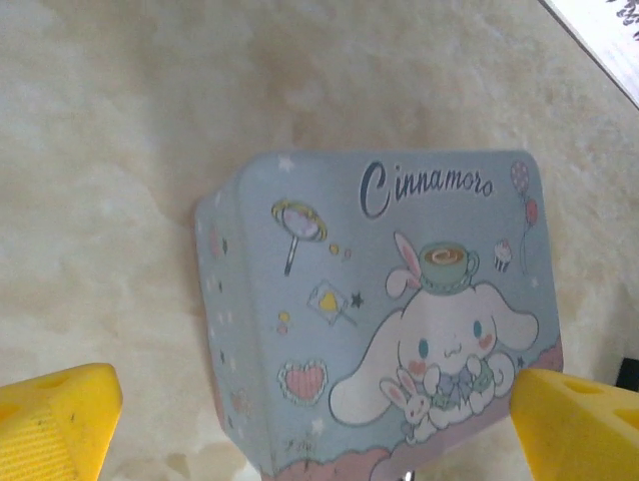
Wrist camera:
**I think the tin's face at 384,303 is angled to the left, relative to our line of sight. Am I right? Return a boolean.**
false

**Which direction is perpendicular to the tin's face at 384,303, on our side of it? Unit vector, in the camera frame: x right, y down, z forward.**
[0.51, -0.06, -0.86]

